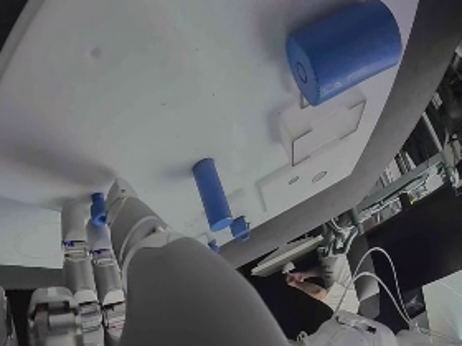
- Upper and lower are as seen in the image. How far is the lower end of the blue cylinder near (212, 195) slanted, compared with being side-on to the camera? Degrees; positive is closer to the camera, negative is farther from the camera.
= 27
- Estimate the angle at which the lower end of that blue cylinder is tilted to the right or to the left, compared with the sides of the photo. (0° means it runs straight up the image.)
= Right by 19°
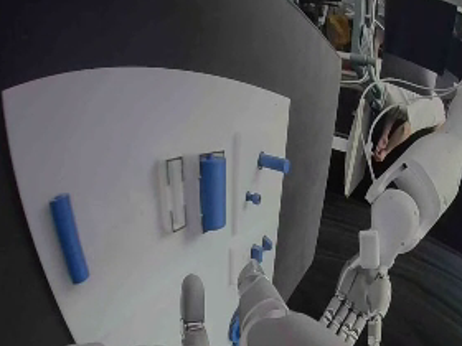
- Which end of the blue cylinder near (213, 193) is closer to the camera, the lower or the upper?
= Upper
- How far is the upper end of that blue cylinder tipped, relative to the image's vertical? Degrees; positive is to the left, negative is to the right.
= 2
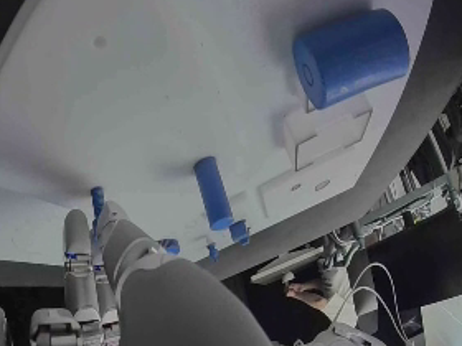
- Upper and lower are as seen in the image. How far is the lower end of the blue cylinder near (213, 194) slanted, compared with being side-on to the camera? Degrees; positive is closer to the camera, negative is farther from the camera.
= 27
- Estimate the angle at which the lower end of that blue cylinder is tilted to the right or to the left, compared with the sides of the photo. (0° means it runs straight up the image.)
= Right by 16°
